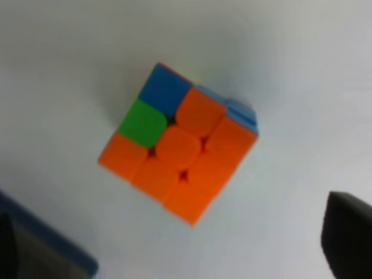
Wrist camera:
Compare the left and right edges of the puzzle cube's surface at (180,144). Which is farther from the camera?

left

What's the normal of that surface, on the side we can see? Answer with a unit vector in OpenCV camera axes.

x=-0.18, y=0.10, z=-0.98

